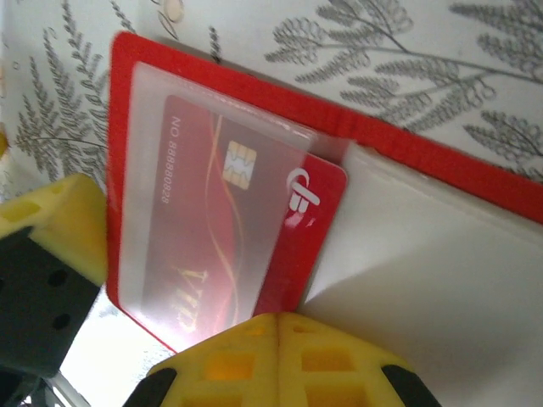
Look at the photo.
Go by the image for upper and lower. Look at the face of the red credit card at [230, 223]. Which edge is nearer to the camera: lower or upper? The upper edge.
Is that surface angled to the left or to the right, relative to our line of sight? To the left.
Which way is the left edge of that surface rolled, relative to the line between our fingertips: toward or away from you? Away from me.
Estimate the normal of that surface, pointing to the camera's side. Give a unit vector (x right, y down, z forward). (-0.49, 0.26, -0.84)
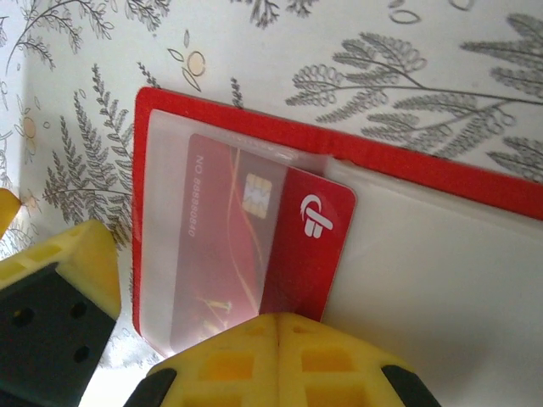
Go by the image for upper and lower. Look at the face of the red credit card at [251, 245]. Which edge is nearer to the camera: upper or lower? The upper edge.
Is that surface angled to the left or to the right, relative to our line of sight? To the left.
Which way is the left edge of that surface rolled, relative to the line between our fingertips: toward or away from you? Away from me.
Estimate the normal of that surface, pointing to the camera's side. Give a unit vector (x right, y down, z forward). (-0.57, 0.19, -0.80)
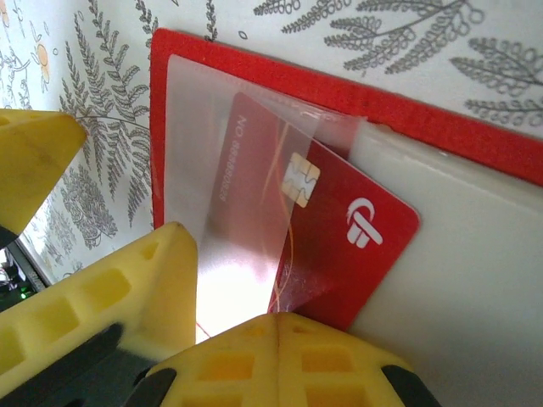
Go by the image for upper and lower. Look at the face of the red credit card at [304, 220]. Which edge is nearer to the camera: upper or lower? The upper edge.
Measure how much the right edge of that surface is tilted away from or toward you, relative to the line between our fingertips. 42° toward me.
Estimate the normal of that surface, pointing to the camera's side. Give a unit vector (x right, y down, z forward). (-0.67, 0.25, -0.70)
